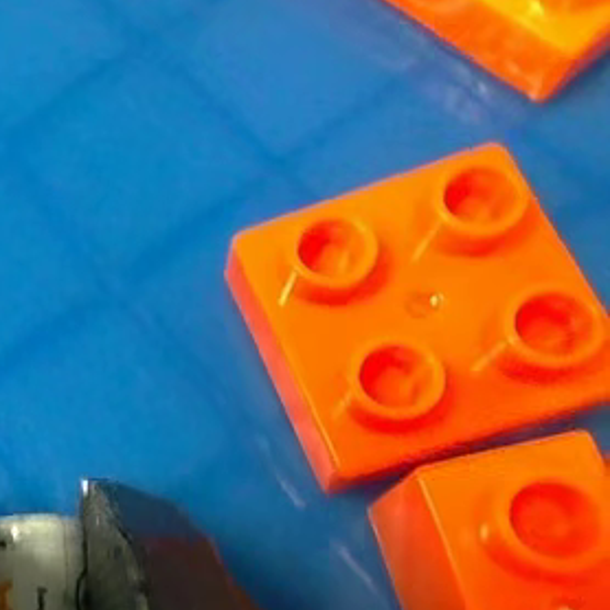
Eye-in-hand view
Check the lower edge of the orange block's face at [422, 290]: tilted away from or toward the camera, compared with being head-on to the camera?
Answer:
Toward the camera.
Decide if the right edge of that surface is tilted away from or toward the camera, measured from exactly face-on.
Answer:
Away from the camera.
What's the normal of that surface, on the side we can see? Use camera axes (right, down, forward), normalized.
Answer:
x=0.17, y=-0.41, z=-0.90
